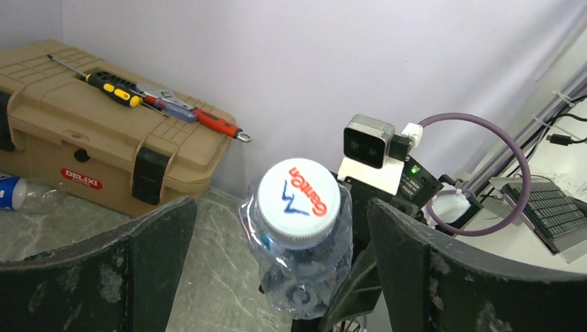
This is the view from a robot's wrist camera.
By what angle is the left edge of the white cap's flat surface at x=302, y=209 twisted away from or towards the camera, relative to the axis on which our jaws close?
towards by 1°
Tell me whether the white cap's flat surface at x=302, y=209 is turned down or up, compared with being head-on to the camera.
up
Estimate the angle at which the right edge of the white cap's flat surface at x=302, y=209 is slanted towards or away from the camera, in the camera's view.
away by 3°
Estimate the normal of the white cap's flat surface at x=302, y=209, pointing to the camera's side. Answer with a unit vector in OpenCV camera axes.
[0.03, -0.30, -0.95]
